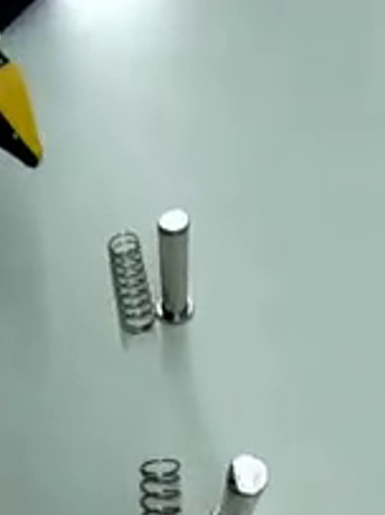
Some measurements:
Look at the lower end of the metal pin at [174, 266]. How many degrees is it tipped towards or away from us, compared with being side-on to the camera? Away from us by 50°
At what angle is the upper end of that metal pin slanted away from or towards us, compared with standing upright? Towards us by 1°
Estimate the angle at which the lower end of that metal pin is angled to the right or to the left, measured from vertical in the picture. To the right by 2°
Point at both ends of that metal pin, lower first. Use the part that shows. [176, 323] and [172, 209]
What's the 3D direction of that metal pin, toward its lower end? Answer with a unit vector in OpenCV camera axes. [0.00, 0.66, 0.75]
